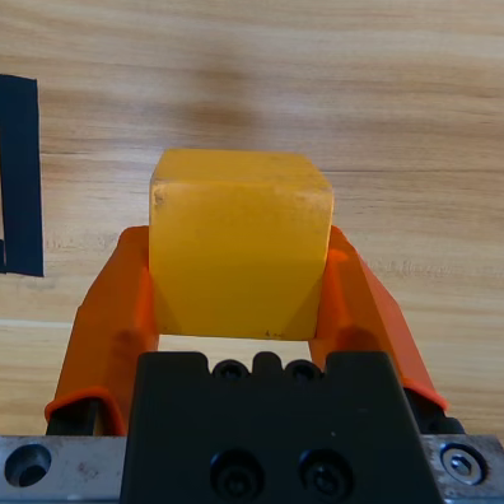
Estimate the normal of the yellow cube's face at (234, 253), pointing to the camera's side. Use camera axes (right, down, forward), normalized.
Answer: x=0.06, y=0.40, z=-0.91
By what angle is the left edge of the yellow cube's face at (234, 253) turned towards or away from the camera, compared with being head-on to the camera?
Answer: 2° towards
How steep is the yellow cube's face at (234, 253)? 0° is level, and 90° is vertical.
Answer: 2°
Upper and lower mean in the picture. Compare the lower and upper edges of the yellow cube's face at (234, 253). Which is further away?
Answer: Lower
